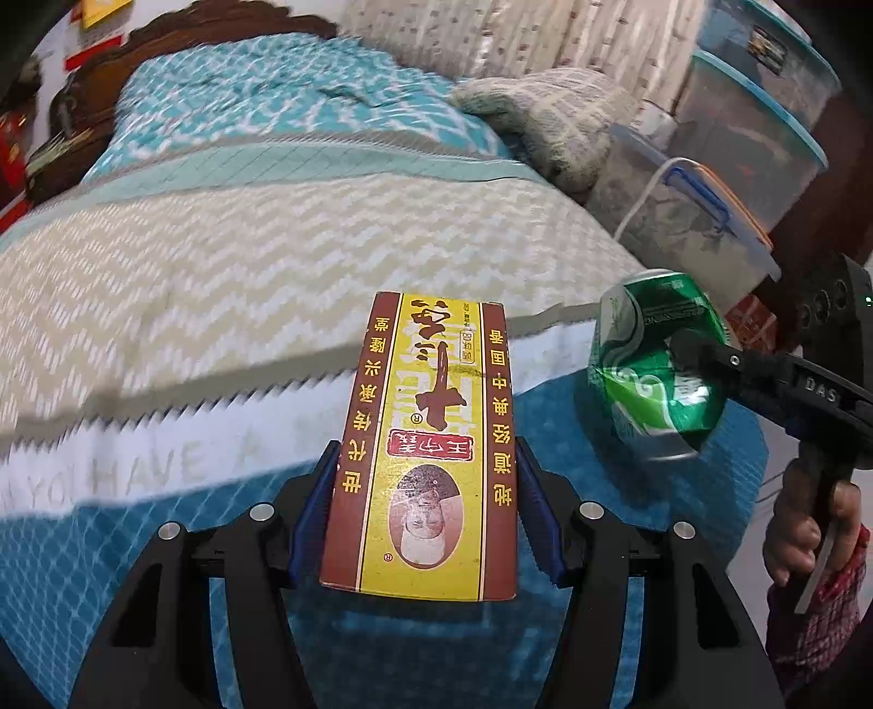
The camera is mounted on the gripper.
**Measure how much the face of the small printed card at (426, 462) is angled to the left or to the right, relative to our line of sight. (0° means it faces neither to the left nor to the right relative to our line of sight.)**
Right by 4°.

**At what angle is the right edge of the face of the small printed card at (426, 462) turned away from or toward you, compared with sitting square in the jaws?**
Away by 3°.

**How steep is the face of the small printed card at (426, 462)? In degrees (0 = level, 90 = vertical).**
11°.

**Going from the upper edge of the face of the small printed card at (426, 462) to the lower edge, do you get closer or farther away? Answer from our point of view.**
Closer.

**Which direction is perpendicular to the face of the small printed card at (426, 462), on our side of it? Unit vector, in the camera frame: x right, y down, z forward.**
[0.09, -0.61, -0.79]

